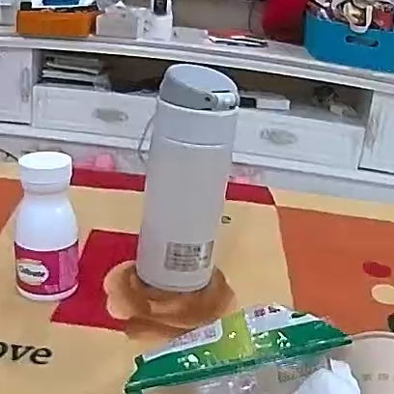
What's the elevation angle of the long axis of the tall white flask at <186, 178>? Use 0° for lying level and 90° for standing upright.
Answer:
88°
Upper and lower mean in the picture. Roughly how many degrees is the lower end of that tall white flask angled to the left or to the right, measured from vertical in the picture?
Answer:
to the left by 8°
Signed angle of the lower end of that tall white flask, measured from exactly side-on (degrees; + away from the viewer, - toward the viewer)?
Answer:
21
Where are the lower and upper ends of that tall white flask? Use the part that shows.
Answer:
<172, 291> and <201, 65>
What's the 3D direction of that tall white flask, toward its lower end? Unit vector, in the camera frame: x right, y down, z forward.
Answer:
x=-0.13, y=0.92, z=0.37
